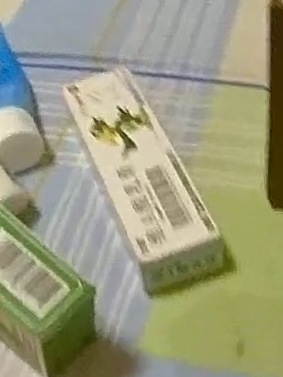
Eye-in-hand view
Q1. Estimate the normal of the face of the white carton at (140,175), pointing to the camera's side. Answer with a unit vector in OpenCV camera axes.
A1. x=-0.11, y=-0.64, z=-0.76

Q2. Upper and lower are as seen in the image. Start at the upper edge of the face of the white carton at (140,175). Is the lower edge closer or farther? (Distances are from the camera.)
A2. closer

